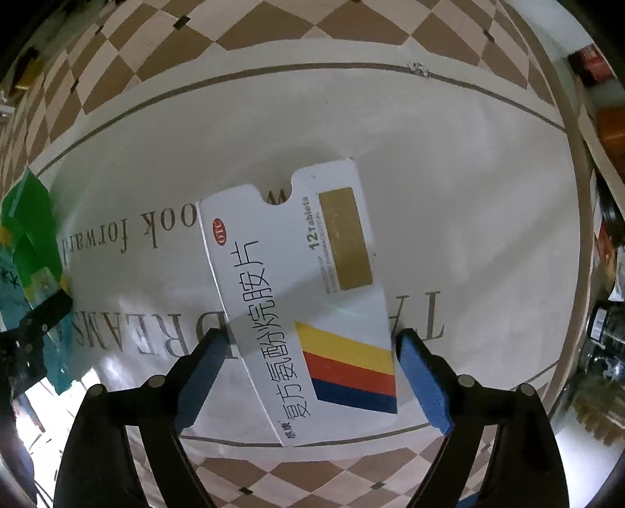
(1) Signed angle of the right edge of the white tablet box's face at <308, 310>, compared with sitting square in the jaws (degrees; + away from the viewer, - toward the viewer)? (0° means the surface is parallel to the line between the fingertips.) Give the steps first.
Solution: Normal (right, down, forward): (0.03, 0.10, -0.99)
Line between the fingertips: (1.00, 0.00, 0.01)
Result: 1
